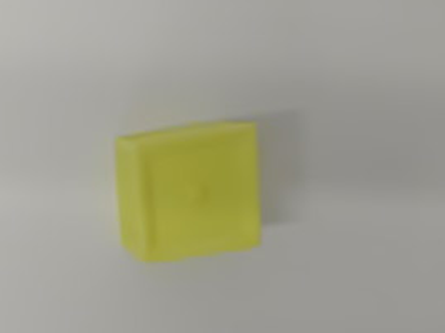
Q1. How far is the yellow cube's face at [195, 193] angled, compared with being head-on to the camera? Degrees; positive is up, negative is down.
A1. -5

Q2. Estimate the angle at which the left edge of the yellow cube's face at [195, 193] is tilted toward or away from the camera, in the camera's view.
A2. 16 degrees toward the camera

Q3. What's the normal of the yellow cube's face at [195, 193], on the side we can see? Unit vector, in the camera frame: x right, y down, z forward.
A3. [0.31, 0.05, -0.95]

